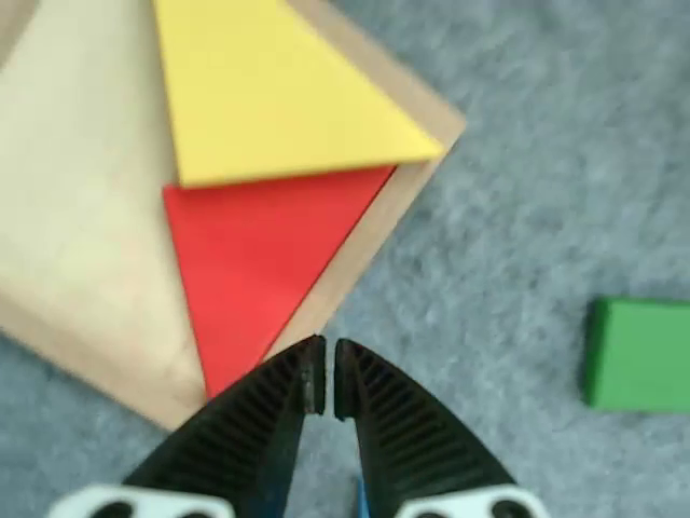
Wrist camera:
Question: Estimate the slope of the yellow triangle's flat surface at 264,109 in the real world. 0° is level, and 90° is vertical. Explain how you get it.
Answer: Normal (right, down, forward): [0.04, 0.10, -0.99]
Up: [0.07, 0.17, -0.98]
Result: 4 deg

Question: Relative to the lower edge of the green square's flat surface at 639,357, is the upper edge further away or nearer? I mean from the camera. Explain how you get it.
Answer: Normal (right, down, forward): [0.06, 0.15, -0.99]
Result: nearer

